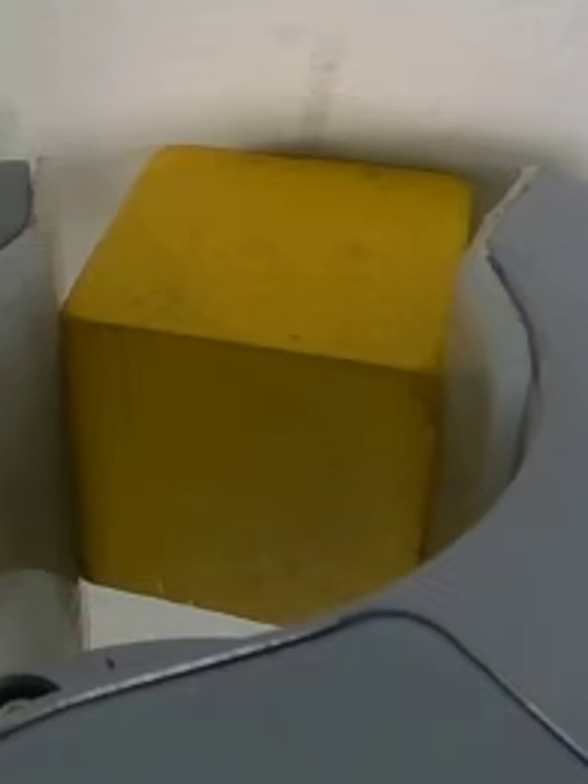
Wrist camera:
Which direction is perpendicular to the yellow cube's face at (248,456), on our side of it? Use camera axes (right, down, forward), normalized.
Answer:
x=-0.15, y=0.51, z=-0.85
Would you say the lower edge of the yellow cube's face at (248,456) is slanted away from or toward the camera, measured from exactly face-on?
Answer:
away from the camera
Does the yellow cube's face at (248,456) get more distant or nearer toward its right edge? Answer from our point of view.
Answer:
nearer
